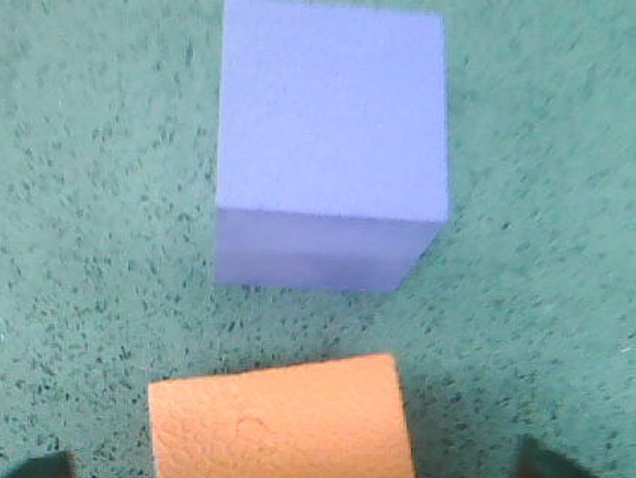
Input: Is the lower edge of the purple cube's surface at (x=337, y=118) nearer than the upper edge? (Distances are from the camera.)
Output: yes
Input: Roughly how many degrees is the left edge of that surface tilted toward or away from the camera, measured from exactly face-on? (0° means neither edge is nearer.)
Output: 9° toward
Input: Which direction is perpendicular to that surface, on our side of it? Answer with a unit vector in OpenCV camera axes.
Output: [0.12, -0.36, -0.92]
